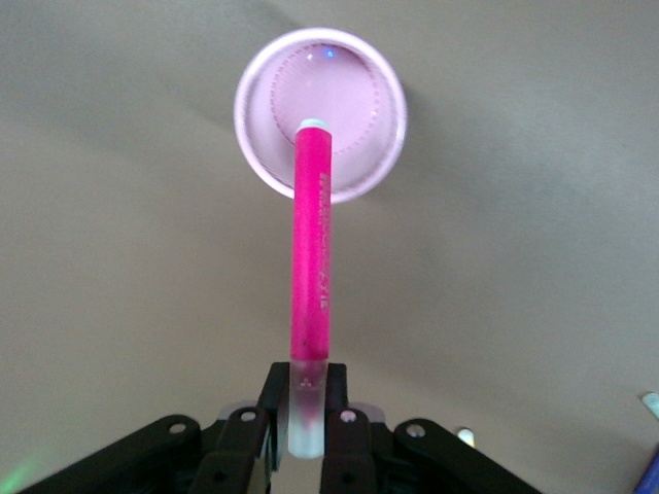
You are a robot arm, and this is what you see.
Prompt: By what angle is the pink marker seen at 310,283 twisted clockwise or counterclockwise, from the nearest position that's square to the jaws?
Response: 3° clockwise

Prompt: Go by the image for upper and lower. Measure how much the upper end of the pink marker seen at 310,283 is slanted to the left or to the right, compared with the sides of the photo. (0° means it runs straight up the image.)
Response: 2° to the right

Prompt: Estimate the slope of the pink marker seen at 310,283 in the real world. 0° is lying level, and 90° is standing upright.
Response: 30°

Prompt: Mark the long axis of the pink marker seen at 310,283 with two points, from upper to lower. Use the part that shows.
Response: 317,120 and 304,457

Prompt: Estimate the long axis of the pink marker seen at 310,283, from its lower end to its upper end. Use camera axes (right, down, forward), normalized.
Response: x=0.04, y=-1.00, z=0.05

